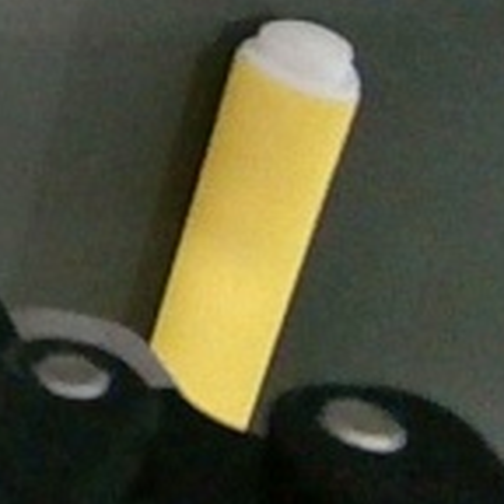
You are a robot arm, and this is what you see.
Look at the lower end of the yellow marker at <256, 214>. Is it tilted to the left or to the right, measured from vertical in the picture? left
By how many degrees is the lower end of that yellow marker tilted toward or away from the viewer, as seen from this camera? away by 31 degrees
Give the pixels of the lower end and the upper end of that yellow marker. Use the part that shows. <193, 408> and <317, 26>
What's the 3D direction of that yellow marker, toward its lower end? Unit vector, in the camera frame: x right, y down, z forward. (-0.30, 0.80, 0.52)
